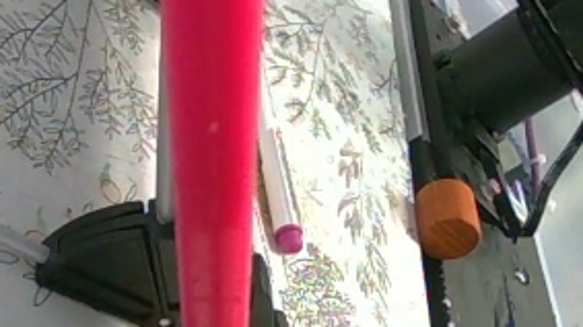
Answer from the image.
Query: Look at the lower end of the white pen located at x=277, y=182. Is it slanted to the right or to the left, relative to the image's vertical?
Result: right
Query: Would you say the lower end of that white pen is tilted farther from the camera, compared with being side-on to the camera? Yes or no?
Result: no
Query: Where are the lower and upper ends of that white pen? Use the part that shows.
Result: x=291, y=254 and x=262, y=108
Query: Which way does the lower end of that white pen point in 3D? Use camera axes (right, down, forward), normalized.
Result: [0.16, 0.75, -0.64]
